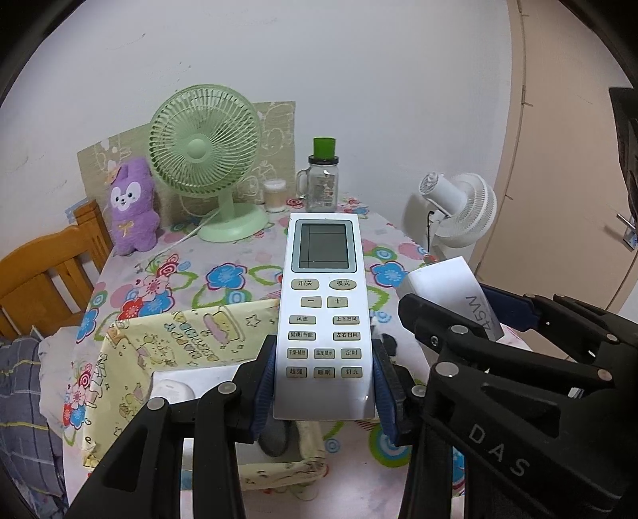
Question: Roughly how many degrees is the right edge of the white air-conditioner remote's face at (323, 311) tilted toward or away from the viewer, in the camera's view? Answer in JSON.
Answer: {"direction": "away", "degrees": 2}

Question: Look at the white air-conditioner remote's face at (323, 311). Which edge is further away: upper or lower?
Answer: Upper

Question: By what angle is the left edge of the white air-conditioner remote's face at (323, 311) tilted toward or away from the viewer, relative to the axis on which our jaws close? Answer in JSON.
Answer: {"direction": "none", "degrees": 0}

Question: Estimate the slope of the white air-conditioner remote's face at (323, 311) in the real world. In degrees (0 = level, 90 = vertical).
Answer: 18°

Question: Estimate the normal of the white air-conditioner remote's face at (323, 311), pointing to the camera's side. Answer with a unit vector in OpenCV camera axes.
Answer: (0.02, -0.60, -0.80)

